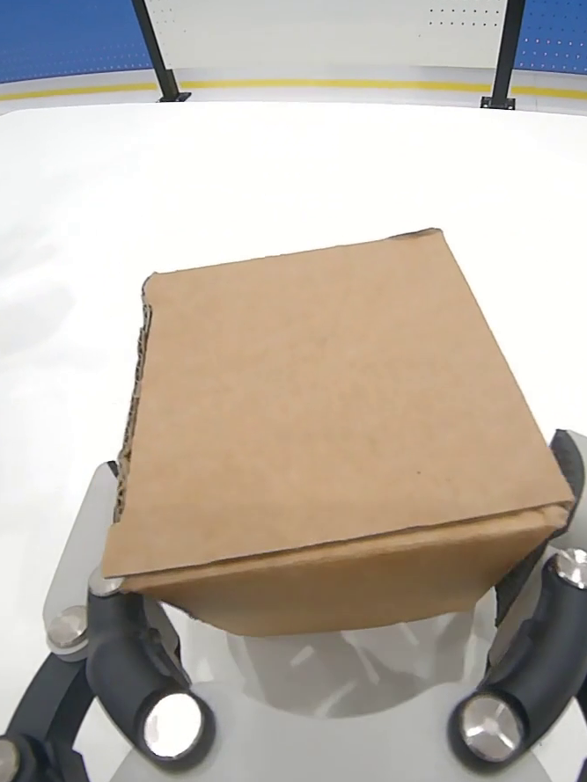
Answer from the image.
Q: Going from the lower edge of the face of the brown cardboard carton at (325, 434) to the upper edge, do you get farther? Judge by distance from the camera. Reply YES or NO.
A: YES
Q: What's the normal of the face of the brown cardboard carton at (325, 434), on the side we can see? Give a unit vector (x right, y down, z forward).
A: (-0.15, -0.57, -0.80)
